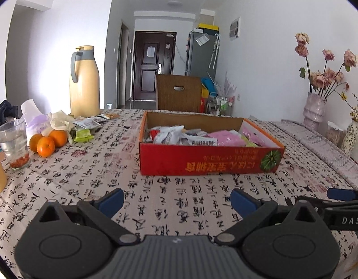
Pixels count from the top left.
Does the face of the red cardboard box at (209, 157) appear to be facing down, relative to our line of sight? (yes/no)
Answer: yes
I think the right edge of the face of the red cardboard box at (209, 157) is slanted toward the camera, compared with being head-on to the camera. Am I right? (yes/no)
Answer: no
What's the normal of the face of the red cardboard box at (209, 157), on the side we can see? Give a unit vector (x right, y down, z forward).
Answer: x=0.13, y=0.45, z=-0.88
